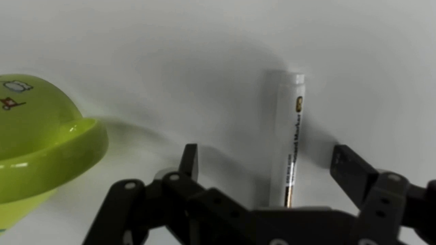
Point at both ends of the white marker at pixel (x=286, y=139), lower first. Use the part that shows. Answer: (x=279, y=208) and (x=294, y=72)
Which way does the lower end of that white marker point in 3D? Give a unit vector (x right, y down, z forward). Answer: [0.00, 0.94, 0.34]
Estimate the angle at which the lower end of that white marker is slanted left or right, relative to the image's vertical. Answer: 6 degrees left
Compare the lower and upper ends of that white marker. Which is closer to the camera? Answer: the upper end
